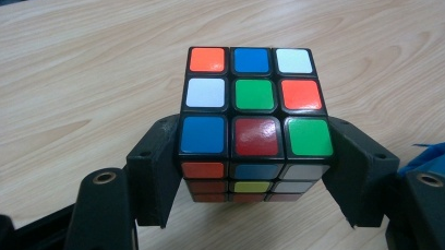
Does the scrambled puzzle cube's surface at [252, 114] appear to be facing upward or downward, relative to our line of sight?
Upward
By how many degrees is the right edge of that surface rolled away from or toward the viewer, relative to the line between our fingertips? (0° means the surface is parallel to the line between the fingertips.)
Away from the viewer by 1 degree
